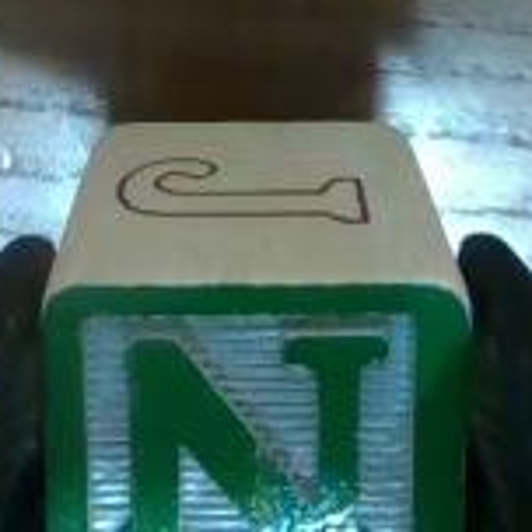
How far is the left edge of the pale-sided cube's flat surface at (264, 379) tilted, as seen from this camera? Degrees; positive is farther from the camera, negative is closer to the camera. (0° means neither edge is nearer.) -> -1
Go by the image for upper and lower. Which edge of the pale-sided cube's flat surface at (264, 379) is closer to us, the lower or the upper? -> the upper edge
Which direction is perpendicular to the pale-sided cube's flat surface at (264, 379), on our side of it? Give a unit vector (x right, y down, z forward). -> x=0.01, y=0.42, z=-0.91
